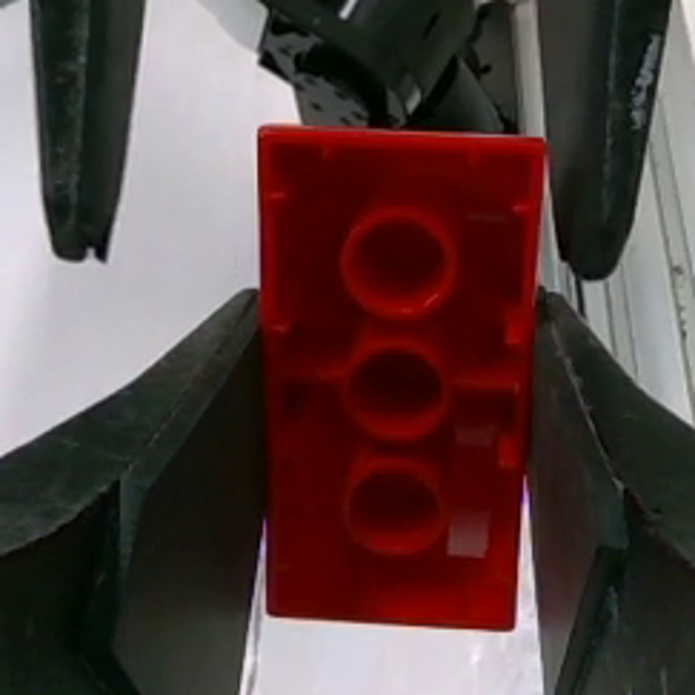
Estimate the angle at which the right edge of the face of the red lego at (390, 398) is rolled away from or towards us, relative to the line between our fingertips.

towards by 3°

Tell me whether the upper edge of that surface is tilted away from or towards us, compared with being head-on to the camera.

towards

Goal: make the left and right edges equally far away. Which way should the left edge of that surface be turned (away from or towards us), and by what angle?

turn it towards us by 7°

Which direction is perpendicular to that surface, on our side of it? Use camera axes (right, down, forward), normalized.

x=-0.14, y=0.40, z=-0.91

